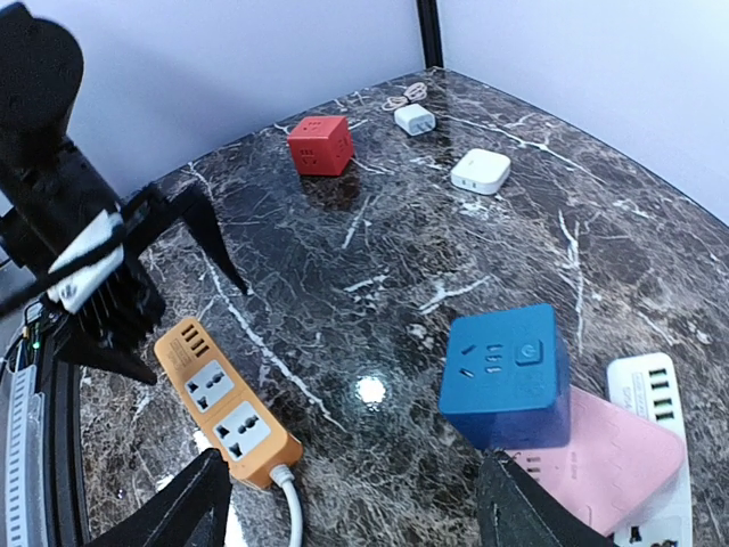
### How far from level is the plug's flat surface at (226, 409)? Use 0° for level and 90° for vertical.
1°

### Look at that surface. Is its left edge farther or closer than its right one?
farther

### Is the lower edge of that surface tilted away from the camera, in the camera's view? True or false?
false

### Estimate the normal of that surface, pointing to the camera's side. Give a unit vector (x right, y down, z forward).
(-0.16, -0.66, -0.74)

